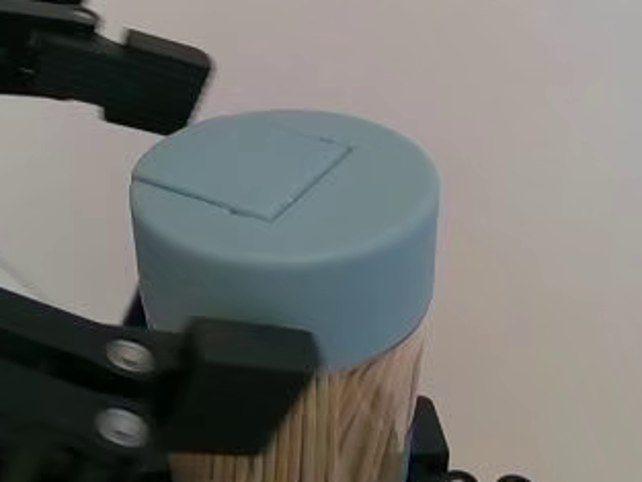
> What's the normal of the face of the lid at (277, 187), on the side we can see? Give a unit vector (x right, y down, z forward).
x=0.06, y=-0.80, z=-0.59
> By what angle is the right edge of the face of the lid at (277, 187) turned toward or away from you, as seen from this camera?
3° away.
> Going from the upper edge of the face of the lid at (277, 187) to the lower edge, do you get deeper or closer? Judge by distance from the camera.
Closer.
